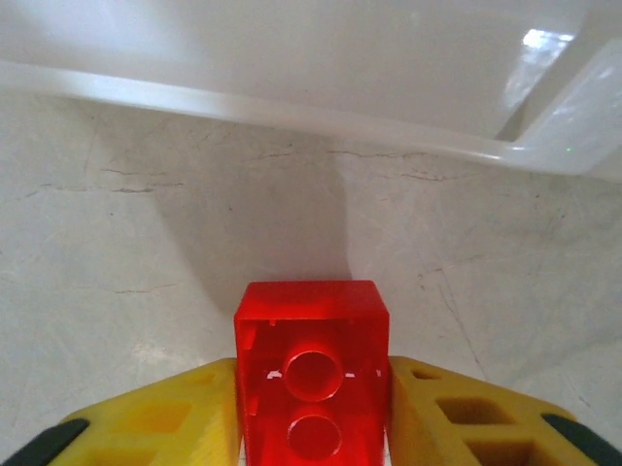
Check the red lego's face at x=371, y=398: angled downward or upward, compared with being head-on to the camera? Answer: downward
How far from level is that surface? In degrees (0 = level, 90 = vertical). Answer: 6°
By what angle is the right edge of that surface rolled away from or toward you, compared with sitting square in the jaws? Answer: away from me by 1°
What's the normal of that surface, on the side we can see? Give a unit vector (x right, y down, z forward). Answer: [0.01, 0.12, -0.99]
